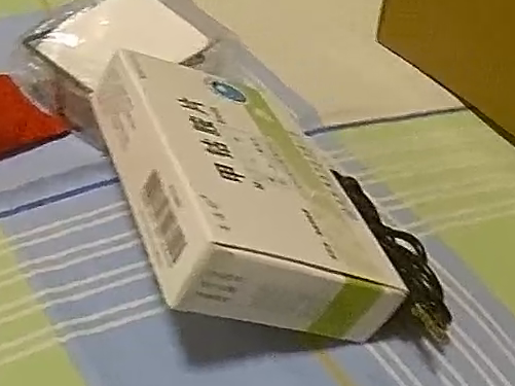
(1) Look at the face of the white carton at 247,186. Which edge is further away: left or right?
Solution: Right
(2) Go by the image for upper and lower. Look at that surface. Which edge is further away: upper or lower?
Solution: Upper
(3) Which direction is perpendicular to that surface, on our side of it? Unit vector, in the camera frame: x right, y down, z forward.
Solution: [0.49, -0.77, -0.42]
